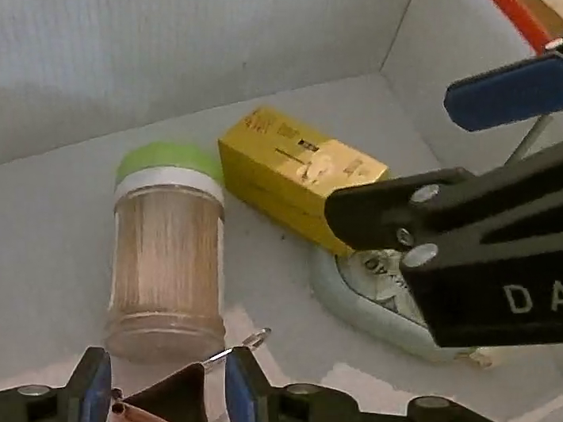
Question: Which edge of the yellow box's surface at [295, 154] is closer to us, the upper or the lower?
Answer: The lower edge.

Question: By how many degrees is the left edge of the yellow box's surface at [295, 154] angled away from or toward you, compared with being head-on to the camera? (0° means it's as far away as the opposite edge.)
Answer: 5 deg away from me.

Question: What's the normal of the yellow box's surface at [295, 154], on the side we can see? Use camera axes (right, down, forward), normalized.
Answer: [-0.07, -0.66, -0.75]

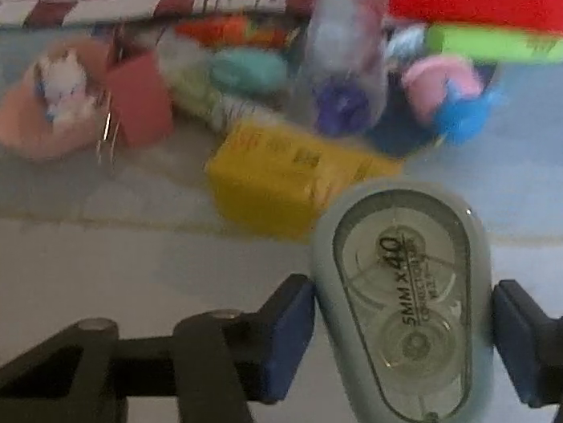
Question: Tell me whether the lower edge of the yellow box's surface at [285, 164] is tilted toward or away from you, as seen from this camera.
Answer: Toward me.

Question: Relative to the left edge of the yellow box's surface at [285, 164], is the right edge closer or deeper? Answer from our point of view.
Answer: Closer.

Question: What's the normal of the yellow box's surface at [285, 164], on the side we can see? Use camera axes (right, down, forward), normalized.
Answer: [-0.15, -0.53, -0.83]

